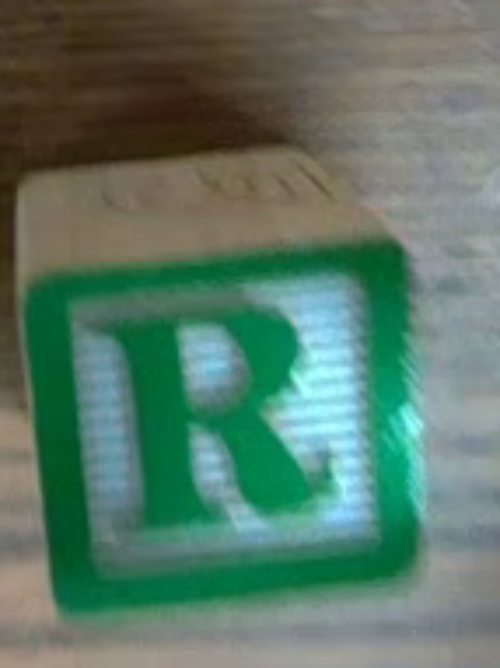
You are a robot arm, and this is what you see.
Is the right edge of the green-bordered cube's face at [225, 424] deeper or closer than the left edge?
Deeper
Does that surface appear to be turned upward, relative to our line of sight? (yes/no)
No
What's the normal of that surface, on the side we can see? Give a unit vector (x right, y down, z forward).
[0.17, 0.36, -0.92]
